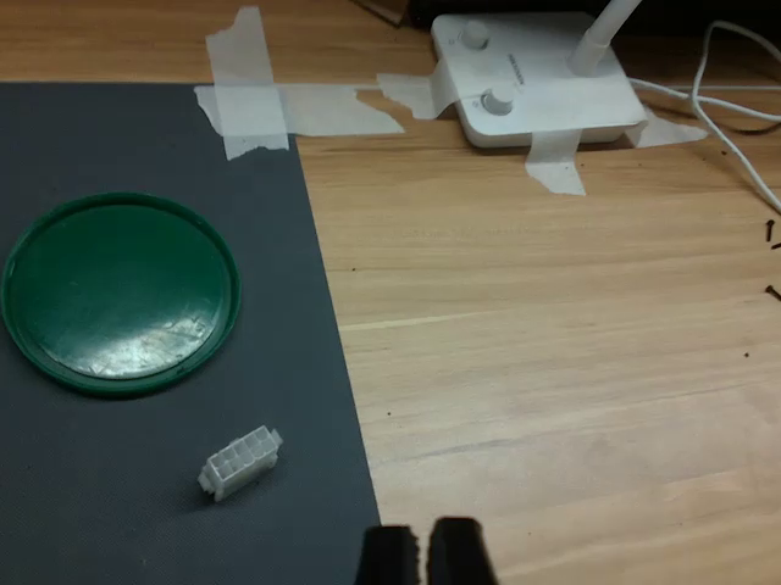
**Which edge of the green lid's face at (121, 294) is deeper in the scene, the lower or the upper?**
Upper

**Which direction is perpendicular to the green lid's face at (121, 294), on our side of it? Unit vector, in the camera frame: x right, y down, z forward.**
(0.27, -0.48, -0.84)

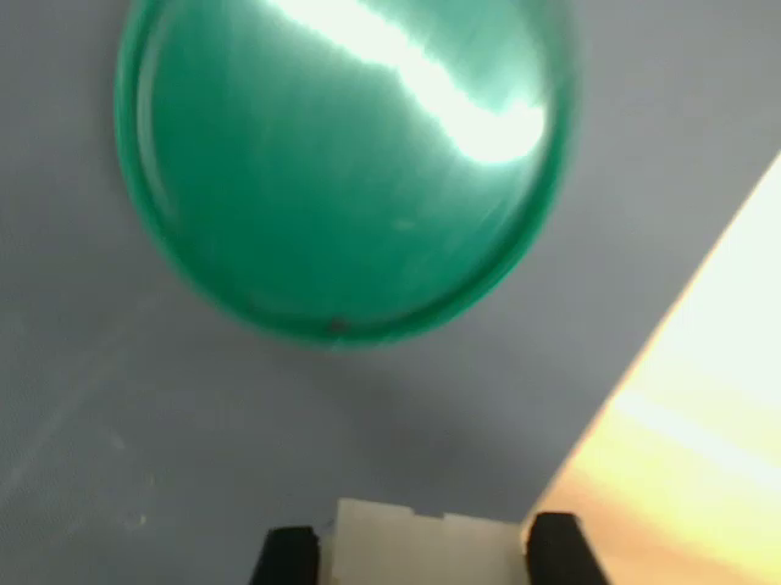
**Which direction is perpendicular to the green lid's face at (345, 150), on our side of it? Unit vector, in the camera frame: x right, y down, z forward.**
(0.05, 0.32, -0.94)

